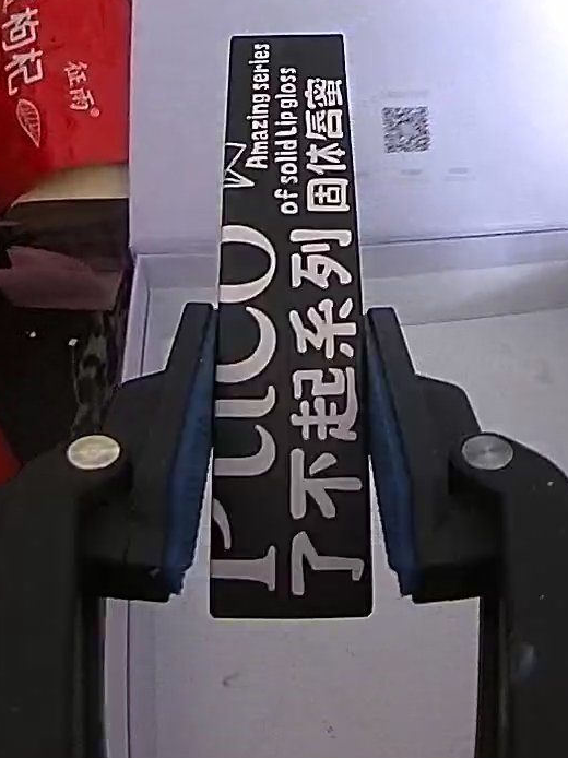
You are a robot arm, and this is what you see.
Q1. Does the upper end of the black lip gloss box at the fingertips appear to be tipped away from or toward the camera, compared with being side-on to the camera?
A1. Away

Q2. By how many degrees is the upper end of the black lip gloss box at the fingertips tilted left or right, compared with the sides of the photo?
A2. 0 deg

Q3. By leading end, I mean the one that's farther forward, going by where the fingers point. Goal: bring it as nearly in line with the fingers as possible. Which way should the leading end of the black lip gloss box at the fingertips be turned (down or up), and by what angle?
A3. Turn it down by 40 deg

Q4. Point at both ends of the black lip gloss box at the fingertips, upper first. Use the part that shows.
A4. <285, 34> and <290, 620>

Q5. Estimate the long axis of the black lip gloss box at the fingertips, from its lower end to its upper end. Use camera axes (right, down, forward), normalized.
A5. [0.00, -0.97, 0.26]

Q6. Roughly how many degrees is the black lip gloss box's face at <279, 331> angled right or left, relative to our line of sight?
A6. Left by 3 deg

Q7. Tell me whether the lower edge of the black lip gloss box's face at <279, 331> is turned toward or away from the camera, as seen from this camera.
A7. Toward

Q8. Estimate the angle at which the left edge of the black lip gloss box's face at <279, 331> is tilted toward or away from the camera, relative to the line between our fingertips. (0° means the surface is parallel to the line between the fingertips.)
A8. Away by 3 deg

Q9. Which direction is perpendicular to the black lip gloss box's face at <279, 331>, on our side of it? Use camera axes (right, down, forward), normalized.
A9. [-0.04, -0.26, -0.97]

